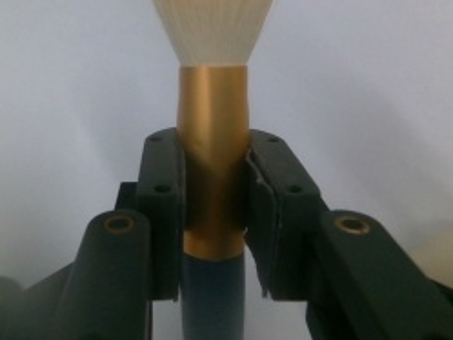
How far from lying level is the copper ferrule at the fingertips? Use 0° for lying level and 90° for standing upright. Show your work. Ends: upper (215, 65); lower (215, 259)
Axis, lower to upper (right, down, forward): x=0.01, y=-0.95, z=-0.30
Up: x=0.12, y=-0.30, z=-0.95
Result: 35 deg
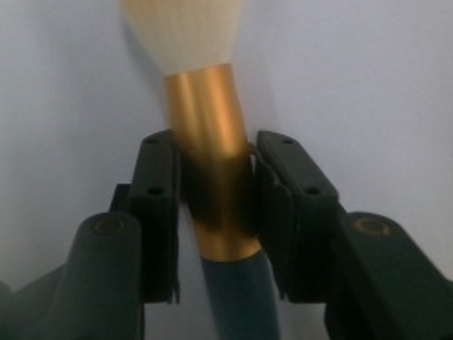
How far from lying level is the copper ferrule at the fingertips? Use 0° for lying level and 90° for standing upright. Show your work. Ends: upper (198, 68); lower (231, 260)
Axis, lower to upper (right, down, forward): x=-0.16, y=-0.97, z=-0.16
Up: x=0.10, y=0.20, z=-0.98
Result: 3 deg
